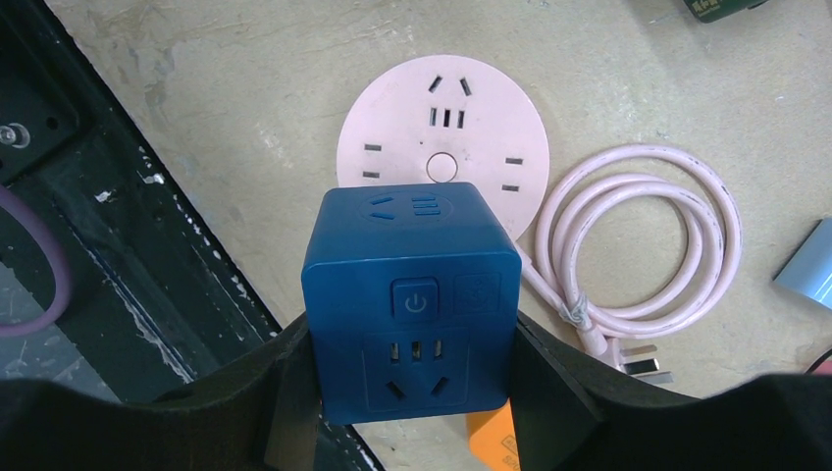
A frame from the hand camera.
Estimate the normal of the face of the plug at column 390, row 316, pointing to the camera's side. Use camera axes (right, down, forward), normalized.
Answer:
[0.06, 0.34, -0.94]
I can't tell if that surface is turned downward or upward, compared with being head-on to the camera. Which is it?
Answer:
downward
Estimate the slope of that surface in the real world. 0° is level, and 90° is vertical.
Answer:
10 deg
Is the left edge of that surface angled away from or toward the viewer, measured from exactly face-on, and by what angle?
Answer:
toward the viewer by 1 deg
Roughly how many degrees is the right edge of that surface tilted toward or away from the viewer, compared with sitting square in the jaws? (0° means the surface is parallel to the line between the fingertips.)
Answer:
away from the viewer by 4 deg
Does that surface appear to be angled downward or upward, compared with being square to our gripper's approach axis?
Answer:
upward
